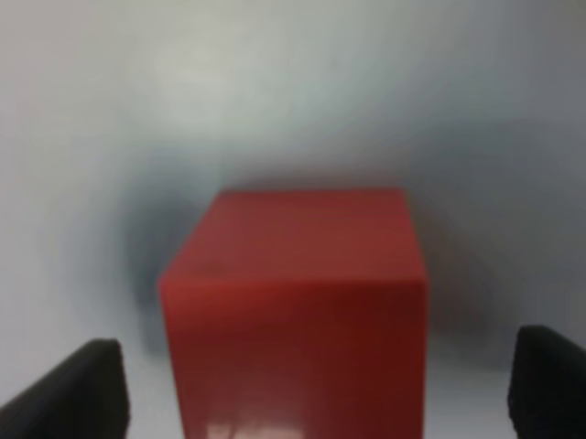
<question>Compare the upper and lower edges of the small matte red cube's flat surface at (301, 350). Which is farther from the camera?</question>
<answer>lower</answer>
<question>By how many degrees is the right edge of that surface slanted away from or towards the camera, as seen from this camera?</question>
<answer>towards by 3°</answer>
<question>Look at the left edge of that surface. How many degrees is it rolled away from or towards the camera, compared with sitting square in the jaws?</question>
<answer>away by 5°</answer>
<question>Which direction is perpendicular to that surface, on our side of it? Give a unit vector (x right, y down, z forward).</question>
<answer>[-0.06, 0.38, -0.92]</answer>
